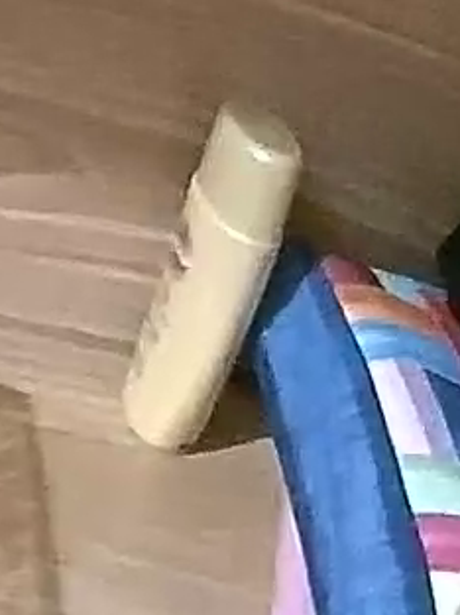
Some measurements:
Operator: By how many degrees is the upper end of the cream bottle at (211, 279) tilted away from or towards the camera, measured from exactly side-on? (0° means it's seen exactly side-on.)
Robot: Towards the camera by 27 degrees
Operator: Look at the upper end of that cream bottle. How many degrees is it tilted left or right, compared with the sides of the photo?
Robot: Right by 19 degrees
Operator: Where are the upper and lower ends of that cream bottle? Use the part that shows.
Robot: (264, 111) and (150, 445)
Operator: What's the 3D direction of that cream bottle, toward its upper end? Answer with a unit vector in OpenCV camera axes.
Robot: (0.33, -0.82, -0.46)
